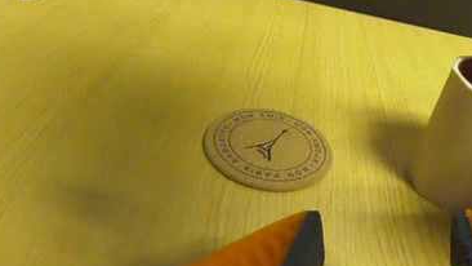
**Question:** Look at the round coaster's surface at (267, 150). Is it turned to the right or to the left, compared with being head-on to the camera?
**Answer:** To the right

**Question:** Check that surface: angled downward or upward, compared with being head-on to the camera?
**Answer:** Upward

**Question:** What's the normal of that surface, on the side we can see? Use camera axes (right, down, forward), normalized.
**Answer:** x=0.10, y=-0.74, z=-0.67

